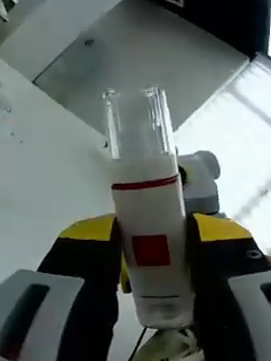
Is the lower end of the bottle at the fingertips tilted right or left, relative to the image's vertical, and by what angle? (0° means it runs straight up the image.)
8 degrees right
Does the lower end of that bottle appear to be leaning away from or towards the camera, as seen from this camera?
Away
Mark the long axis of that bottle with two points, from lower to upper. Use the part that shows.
(167, 329) and (135, 87)
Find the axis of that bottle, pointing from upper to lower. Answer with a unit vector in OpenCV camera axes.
x=0.12, y=0.96, z=0.23
